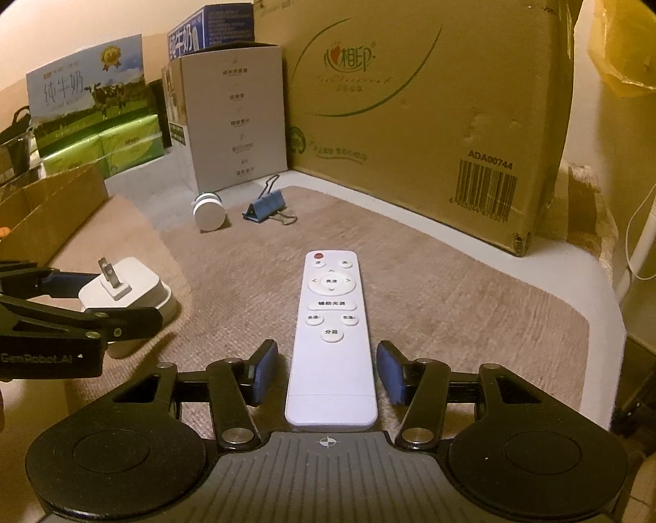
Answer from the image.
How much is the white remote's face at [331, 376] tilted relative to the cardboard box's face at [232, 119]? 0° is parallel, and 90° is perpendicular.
87°

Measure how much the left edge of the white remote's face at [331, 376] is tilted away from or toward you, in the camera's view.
1° away

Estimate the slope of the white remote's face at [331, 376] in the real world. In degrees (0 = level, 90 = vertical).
4°

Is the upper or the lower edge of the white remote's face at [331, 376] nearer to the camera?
Lower

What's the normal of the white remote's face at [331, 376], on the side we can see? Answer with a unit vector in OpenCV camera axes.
(-0.02, -0.85, -0.53)

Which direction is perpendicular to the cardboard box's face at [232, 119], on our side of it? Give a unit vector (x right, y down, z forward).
(0.60, 0.45, -0.66)

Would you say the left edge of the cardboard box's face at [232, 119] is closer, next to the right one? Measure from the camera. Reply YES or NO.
YES

